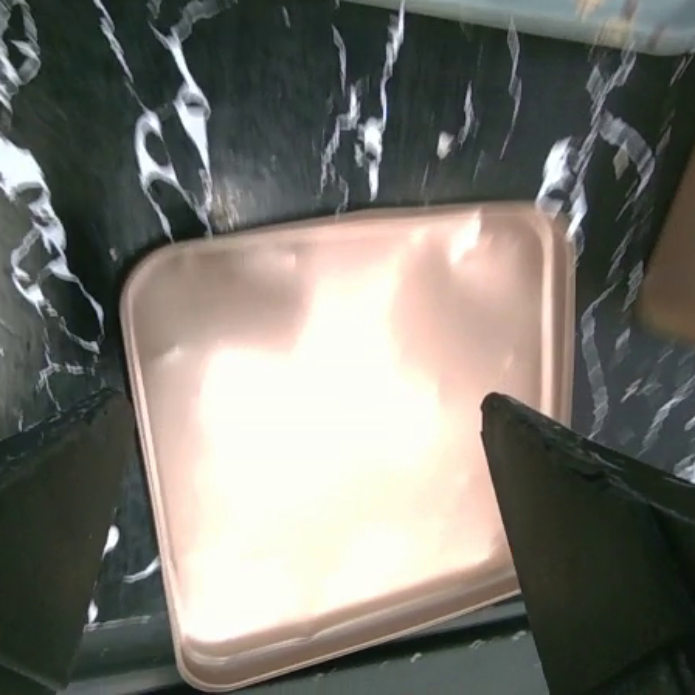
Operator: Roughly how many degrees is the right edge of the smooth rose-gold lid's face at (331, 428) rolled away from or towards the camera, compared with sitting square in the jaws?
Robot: Away by 19°
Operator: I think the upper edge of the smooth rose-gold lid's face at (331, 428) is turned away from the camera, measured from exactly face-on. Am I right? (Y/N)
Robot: N
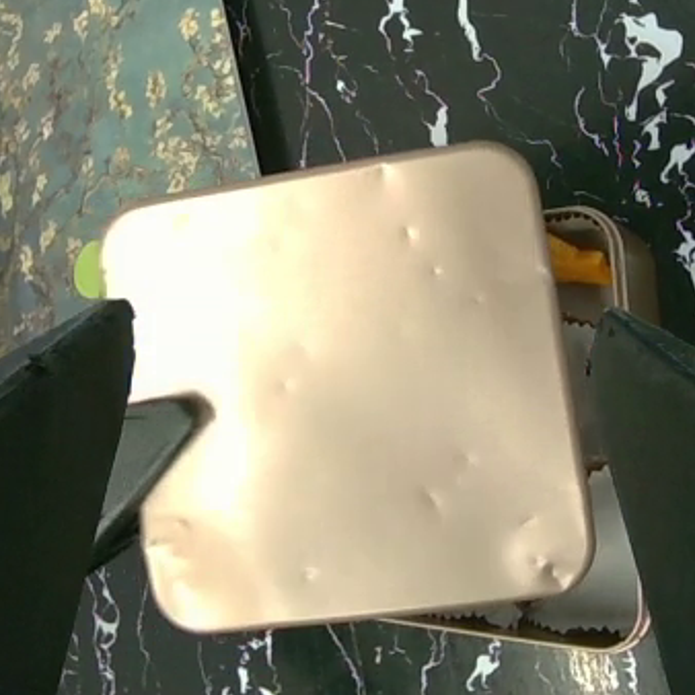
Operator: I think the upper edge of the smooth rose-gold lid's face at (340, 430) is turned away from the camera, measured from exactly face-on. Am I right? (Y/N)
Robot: N
